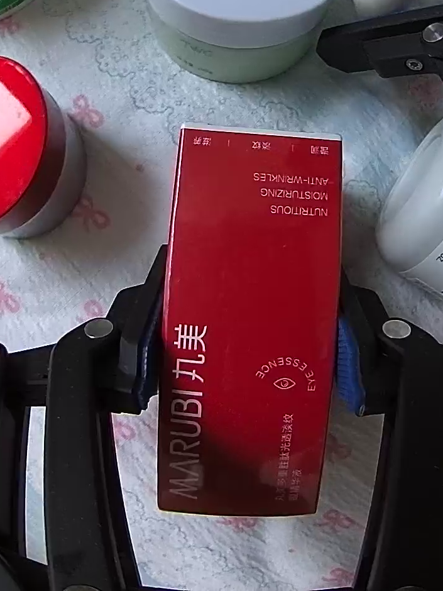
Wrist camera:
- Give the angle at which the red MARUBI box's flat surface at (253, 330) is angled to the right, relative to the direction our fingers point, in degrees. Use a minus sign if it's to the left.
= 4
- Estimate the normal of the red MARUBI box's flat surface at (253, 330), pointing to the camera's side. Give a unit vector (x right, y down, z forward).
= [0.01, 0.07, -1.00]
